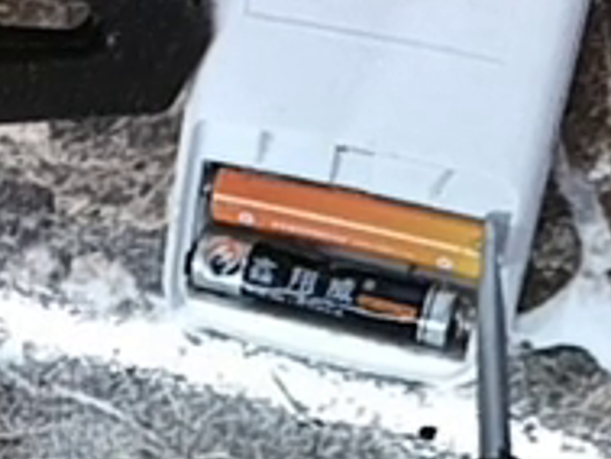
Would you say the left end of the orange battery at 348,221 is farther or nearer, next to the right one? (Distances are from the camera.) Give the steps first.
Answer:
Ends: left 211,193; right 485,252
Axis, right to left (right, down, forward): x=-0.94, y=-0.21, z=0.26
Result: Farther
